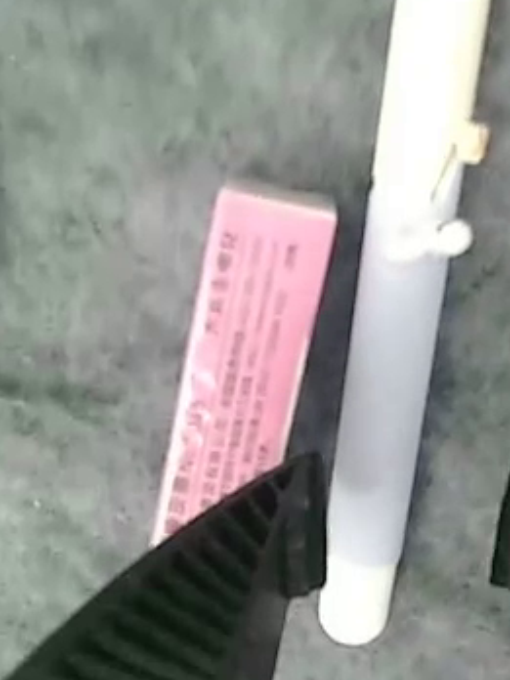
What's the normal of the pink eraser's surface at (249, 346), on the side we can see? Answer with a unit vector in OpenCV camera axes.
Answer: (-0.07, 0.31, -0.95)
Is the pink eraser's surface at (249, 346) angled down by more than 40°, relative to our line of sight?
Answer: no
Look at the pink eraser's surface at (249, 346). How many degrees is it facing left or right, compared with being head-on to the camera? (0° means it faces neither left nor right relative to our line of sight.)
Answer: 4° left
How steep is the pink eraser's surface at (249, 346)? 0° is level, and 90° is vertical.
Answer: 6°
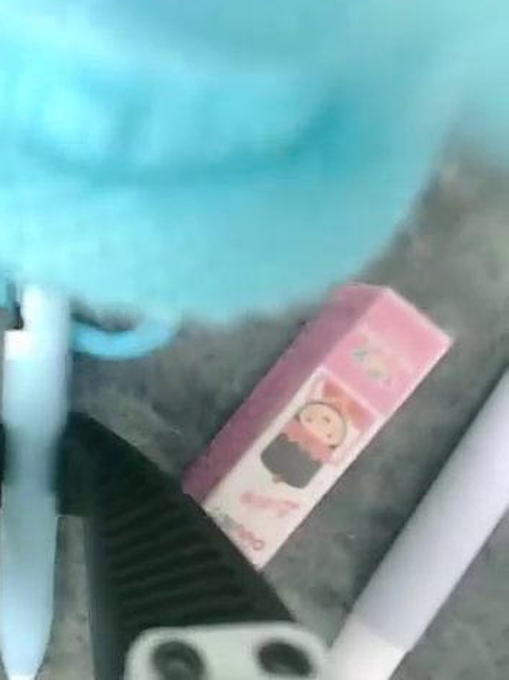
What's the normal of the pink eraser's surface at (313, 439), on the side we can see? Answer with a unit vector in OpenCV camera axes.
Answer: (0.30, 0.18, -0.94)
